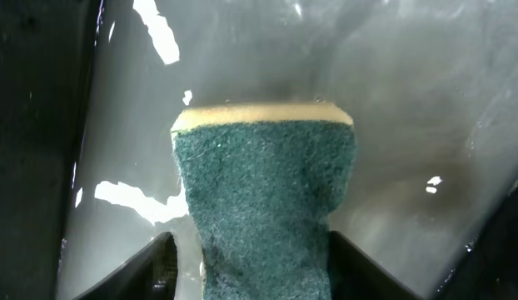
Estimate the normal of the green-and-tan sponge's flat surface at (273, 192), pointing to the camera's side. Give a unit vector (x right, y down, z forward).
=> [0.01, 0.31, -0.95]
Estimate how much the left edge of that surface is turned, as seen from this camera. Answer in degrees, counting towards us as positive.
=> 4
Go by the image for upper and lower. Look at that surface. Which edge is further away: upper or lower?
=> the lower edge
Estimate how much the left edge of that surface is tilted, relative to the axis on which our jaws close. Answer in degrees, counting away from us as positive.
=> 0
